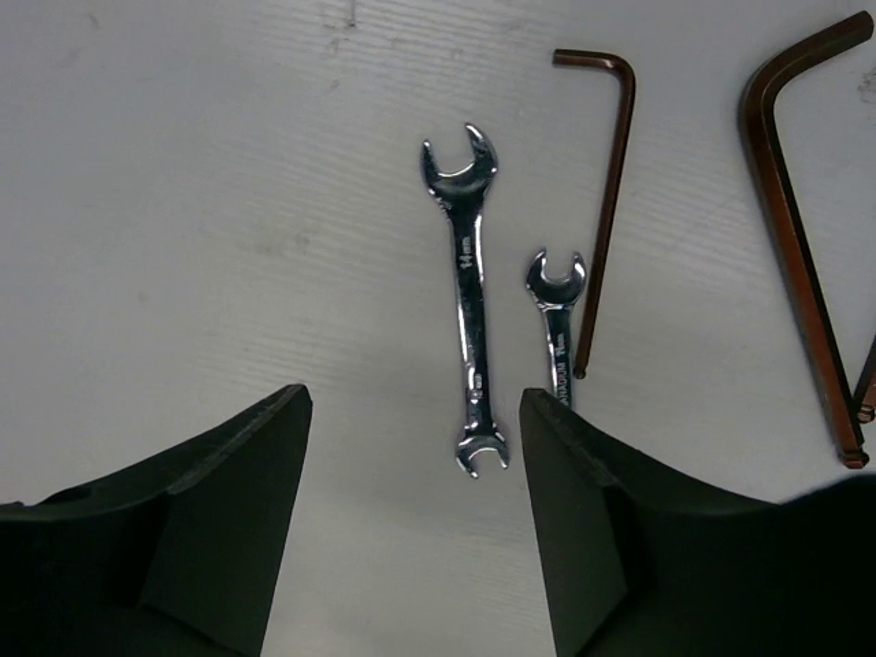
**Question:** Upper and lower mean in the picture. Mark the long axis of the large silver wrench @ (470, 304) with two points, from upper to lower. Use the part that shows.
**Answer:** (454, 125) and (486, 477)

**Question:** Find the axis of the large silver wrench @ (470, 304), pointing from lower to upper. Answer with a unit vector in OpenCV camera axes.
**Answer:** (-0.11, -0.95, -0.29)

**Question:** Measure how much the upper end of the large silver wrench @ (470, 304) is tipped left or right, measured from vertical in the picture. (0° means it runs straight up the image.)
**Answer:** left by 5°

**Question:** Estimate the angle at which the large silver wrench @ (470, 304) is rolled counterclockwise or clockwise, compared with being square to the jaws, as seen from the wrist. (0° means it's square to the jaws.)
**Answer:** counterclockwise by 8°

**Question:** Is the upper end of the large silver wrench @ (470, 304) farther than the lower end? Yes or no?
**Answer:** no

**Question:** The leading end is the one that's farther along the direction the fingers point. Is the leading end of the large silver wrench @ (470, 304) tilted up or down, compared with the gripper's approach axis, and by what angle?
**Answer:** up by 57°

